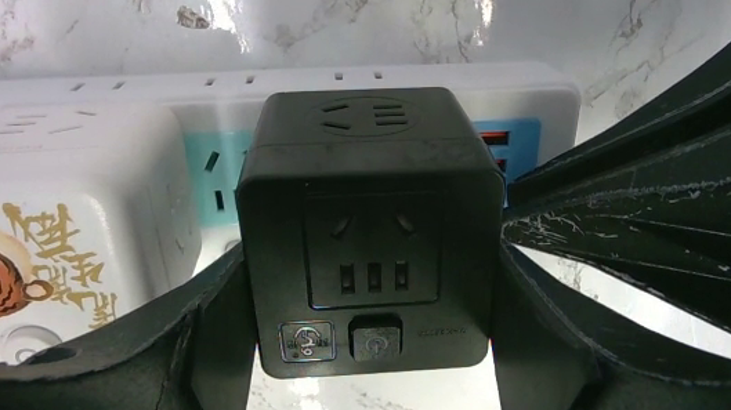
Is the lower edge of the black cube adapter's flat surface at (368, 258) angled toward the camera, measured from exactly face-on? no
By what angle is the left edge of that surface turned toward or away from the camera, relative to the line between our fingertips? 4 degrees toward
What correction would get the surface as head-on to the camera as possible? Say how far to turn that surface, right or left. turn it 3 degrees left
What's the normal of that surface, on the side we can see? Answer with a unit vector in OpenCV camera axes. (0.05, 0.45, -0.89)
